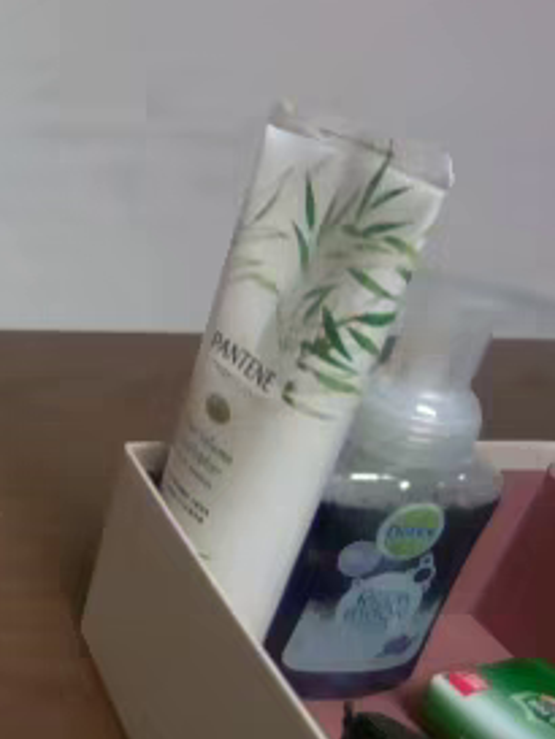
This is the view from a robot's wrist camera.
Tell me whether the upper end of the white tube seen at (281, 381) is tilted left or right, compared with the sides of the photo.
Right
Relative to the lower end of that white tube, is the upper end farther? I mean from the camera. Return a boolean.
False
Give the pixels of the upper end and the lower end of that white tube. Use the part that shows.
(371, 120) and (198, 616)
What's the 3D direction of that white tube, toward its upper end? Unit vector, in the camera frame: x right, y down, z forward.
(0.28, -0.92, -0.28)
